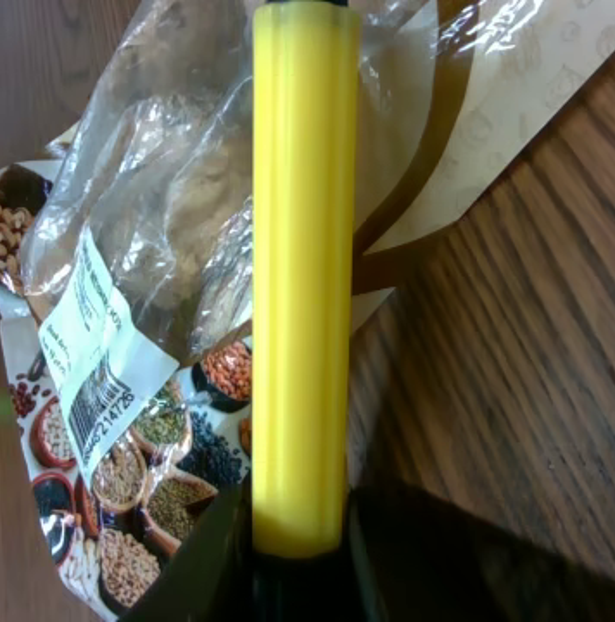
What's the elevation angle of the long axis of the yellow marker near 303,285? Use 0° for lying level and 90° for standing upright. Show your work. Ends: upper 308,2; lower 298,557
Axis, lower to upper (right, down, forward): (0.02, -1.00, -0.07)
Up: (-0.68, -0.17, -0.71)
Result: 12 deg
